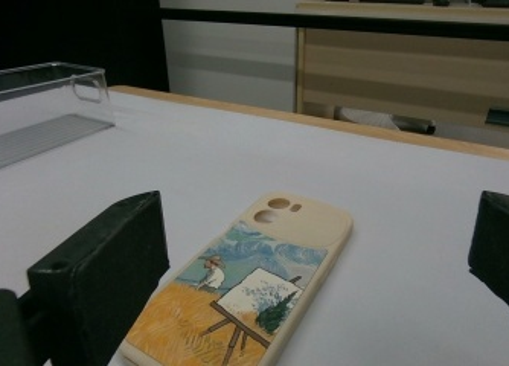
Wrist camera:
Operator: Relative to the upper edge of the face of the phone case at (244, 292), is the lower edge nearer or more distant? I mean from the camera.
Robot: Nearer
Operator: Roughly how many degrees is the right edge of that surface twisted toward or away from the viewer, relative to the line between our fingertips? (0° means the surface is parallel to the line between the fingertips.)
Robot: 1° away from the viewer
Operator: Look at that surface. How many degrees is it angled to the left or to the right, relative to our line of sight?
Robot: 4° to the left
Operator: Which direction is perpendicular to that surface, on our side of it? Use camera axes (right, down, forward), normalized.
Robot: x=-0.02, y=-0.87, z=-0.49
